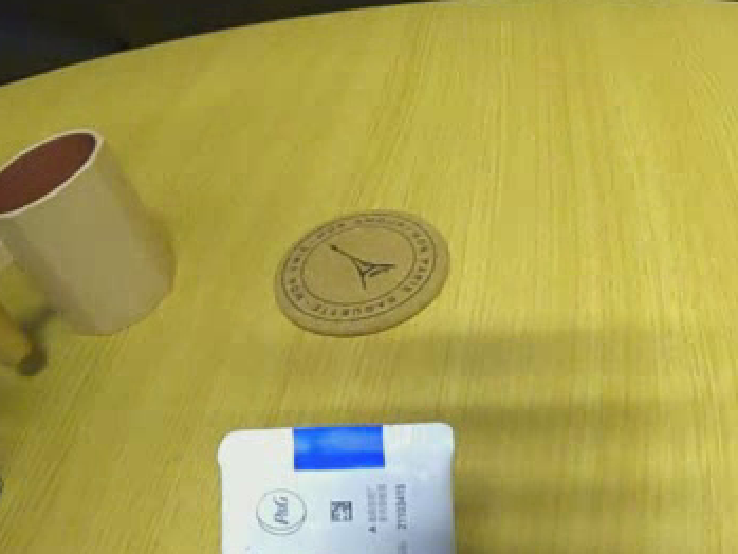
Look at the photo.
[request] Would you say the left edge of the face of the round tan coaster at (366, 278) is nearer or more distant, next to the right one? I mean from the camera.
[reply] more distant
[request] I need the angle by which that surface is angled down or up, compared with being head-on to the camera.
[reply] 44 degrees up
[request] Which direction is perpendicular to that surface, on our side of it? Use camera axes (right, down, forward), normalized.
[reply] (-0.24, -0.68, -0.70)
